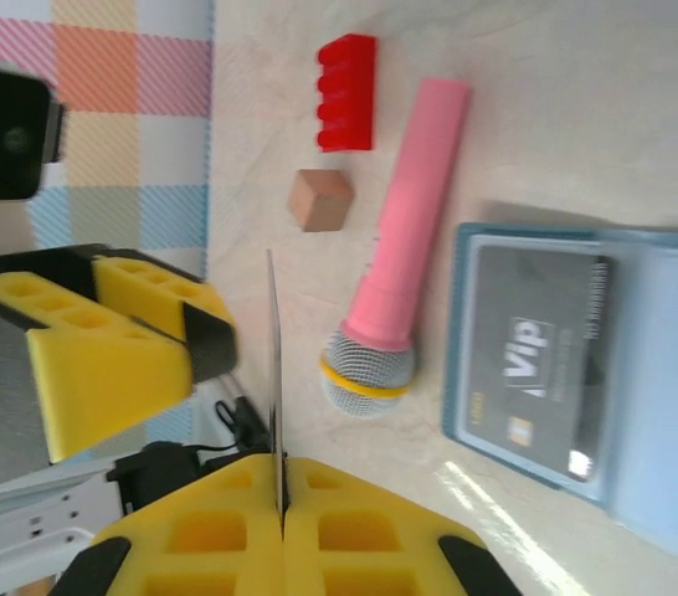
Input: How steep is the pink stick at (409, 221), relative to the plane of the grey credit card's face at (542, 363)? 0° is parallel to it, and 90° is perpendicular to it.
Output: 6°.
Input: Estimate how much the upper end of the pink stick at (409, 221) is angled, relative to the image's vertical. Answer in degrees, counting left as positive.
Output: -17
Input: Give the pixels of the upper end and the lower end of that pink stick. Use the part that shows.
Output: (451, 80) and (371, 347)
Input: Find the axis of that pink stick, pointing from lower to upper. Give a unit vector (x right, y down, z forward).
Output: (0.24, -0.92, -0.29)
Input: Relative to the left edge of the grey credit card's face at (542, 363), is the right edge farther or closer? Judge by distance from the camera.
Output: Closer.
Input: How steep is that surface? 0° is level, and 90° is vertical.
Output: 9°.
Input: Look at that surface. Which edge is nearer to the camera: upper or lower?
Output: The upper edge.
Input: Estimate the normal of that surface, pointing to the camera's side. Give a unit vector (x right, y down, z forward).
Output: (-0.76, 0.12, -0.64)
